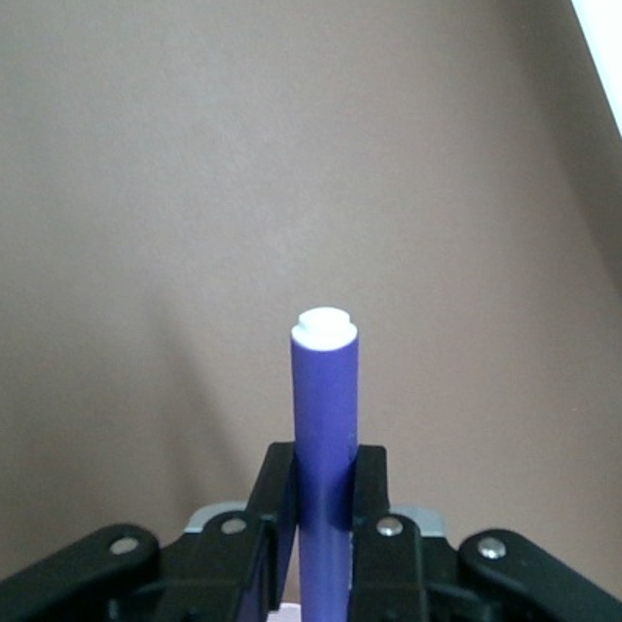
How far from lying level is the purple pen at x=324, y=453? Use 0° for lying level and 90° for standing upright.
18°
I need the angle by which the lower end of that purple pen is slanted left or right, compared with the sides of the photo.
0°
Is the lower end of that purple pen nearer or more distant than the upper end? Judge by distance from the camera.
more distant
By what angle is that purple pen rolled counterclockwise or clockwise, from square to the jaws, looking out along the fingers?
2° clockwise
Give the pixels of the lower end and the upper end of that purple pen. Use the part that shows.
x=325, y=621 and x=323, y=307
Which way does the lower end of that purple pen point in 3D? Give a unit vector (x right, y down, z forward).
(0.01, 0.93, 0.37)
